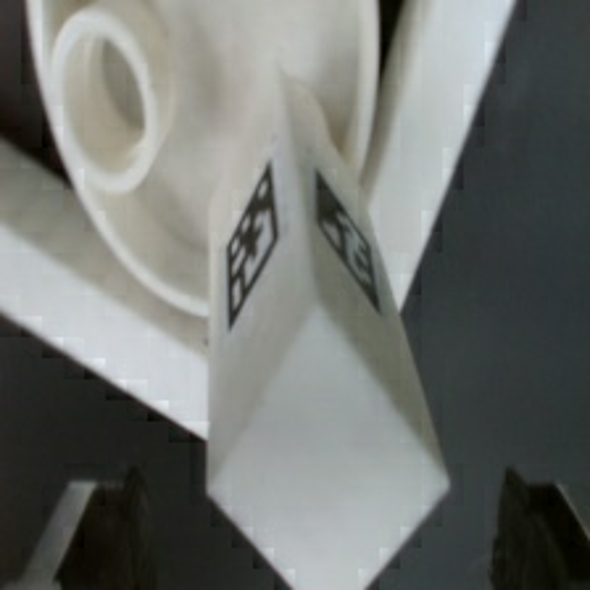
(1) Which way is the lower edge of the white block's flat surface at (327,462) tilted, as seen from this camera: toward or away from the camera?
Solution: away
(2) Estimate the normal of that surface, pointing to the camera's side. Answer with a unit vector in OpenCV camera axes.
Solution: x=-0.06, y=0.46, z=-0.89
